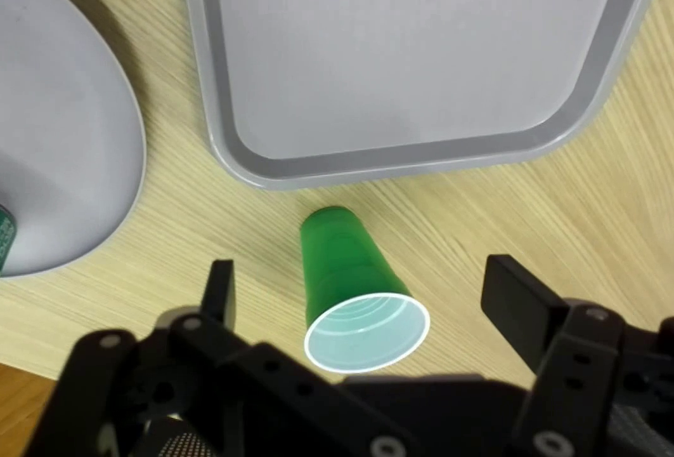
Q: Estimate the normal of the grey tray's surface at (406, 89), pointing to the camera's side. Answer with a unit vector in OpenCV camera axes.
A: x=0.22, y=0.63, z=-0.75
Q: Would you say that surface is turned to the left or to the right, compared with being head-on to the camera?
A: Right.
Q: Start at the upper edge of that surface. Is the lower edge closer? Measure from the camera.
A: No.
